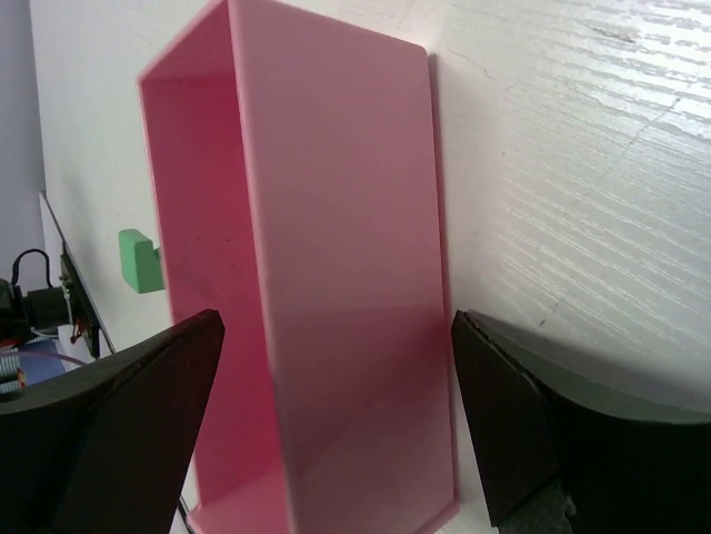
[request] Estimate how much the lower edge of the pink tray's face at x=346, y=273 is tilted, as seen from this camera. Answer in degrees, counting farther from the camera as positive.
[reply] 3
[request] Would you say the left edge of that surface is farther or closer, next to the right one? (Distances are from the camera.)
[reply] Closer
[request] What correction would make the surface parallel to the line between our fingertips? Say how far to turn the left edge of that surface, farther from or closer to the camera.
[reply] Turn it 42° farther from the camera
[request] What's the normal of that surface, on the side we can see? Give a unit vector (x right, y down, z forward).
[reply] x=0.66, y=0.03, z=-0.75
